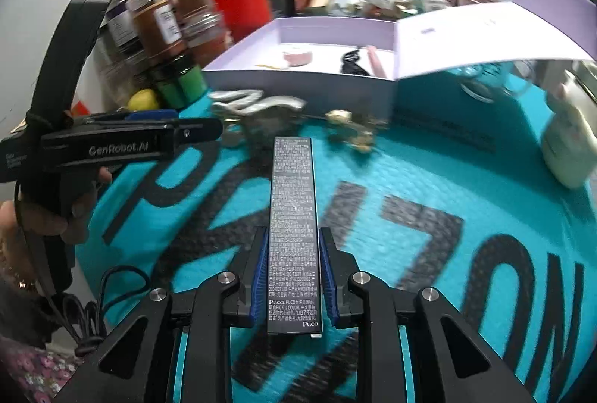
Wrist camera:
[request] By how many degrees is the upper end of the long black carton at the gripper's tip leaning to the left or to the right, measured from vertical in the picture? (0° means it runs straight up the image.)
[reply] 2 degrees left.
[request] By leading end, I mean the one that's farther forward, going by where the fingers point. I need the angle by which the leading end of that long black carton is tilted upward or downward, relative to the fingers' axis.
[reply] 39 degrees up.
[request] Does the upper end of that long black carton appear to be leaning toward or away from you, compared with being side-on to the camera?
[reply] Away.
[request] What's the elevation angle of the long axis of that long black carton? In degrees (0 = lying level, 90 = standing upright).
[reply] 3 degrees.
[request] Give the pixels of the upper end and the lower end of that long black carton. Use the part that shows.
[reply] (290,137) and (296,335)
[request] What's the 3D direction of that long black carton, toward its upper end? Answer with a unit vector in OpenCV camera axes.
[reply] (-0.04, -0.88, 0.48)
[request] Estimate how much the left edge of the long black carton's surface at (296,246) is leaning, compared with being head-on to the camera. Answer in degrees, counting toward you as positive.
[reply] 1
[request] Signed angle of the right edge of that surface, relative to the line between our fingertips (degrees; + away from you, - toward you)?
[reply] 0
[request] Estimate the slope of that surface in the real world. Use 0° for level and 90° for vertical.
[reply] 9 degrees.
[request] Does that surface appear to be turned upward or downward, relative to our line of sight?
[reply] Up.
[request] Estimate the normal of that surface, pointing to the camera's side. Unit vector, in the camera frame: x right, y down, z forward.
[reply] (0.02, -0.48, -0.88)
